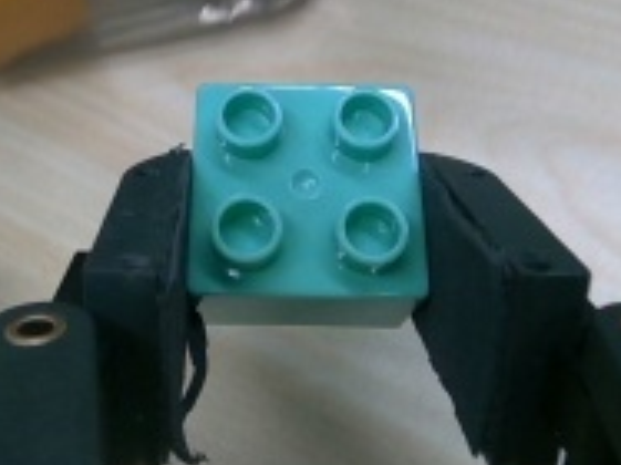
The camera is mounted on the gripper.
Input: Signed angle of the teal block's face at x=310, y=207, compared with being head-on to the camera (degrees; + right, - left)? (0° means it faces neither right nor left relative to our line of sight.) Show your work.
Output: Normal (right, down, forward): (0.02, -0.38, -0.92)
Result: 1
